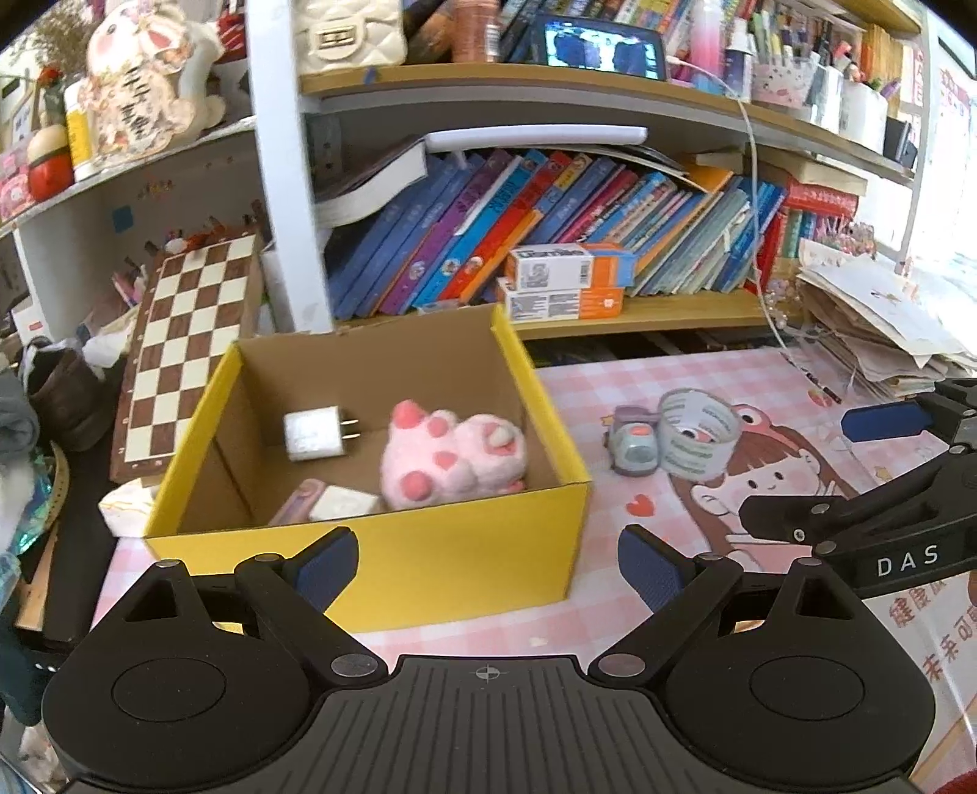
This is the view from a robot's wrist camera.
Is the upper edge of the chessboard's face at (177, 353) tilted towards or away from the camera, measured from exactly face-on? Away.
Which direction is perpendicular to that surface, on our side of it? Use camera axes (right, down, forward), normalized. (0.07, -0.42, -0.90)
